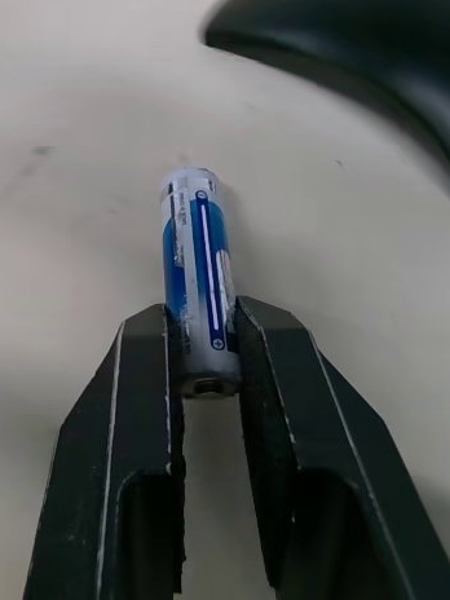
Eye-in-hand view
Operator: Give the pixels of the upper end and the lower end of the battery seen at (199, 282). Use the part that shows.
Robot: (191, 167) and (207, 397)
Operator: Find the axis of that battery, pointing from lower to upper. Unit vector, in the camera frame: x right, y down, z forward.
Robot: x=-0.08, y=-0.76, z=0.64
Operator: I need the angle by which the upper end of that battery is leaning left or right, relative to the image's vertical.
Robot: 4 deg left
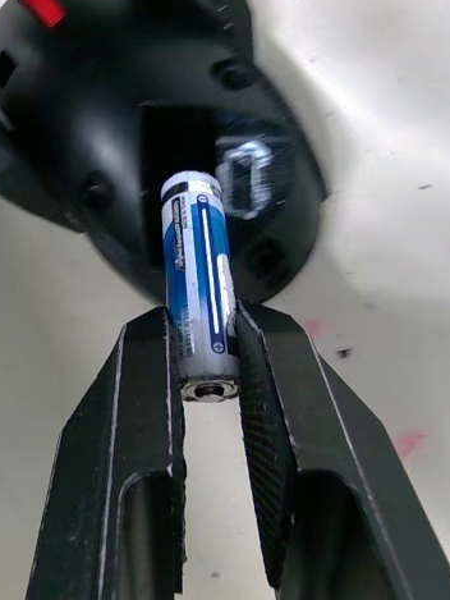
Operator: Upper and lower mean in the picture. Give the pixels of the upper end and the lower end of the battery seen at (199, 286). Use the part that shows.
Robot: (187, 171) and (210, 401)
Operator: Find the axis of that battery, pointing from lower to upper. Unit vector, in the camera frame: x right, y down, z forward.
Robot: x=-0.11, y=-0.83, z=0.55
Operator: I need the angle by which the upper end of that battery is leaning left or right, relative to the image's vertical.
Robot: 6 deg left
